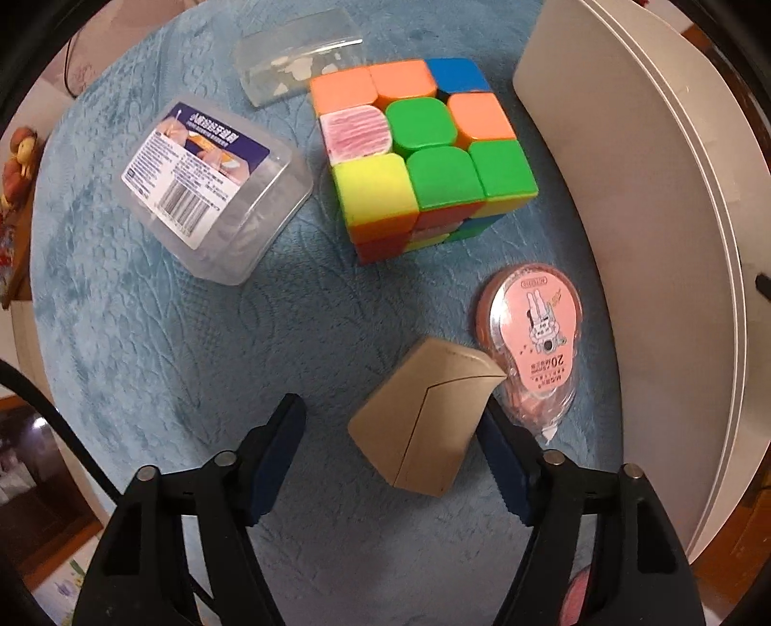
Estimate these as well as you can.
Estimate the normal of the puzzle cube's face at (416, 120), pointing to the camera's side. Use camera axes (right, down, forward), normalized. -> (0.04, 0.02, -1.00)
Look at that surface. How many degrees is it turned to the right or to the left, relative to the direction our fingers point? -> Right by 2°.
